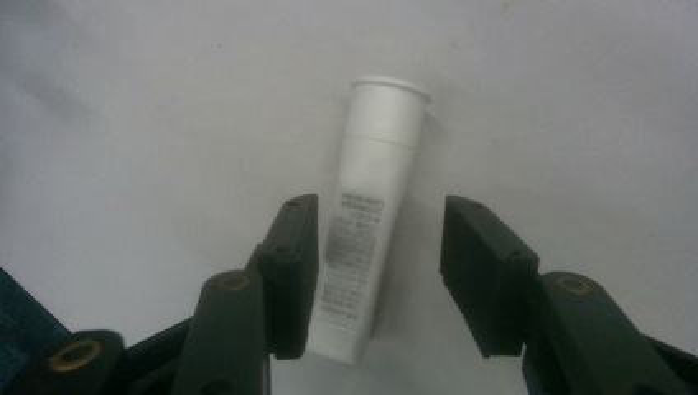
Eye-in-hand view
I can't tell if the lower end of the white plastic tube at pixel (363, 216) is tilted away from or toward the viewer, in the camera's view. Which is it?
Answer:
away
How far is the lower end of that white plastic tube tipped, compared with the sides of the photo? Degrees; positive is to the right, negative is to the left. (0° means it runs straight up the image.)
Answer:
-13
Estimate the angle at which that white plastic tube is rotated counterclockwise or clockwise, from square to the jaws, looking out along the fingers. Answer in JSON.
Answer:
{"direction": "CW", "degrees": 13}
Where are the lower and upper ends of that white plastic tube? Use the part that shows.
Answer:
(329, 358) and (395, 78)
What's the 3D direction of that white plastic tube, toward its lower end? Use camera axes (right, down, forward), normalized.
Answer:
x=-0.23, y=0.97, z=0.08
